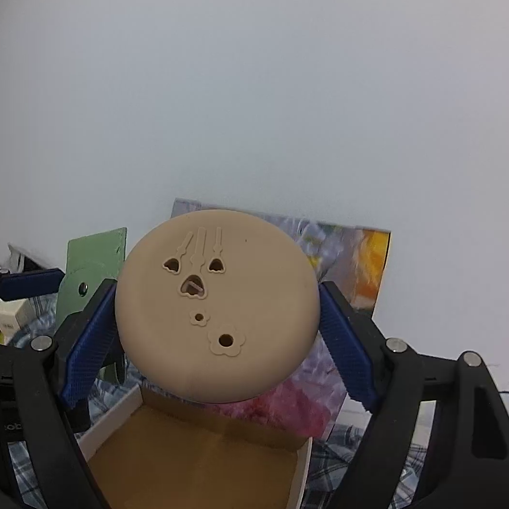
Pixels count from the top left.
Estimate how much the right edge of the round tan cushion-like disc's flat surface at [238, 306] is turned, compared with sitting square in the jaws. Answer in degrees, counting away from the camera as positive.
0
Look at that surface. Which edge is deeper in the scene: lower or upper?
Upper.
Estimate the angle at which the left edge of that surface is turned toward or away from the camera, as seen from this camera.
5 degrees toward.
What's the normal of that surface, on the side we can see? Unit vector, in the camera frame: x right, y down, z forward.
x=0.12, y=-0.51, z=-0.85
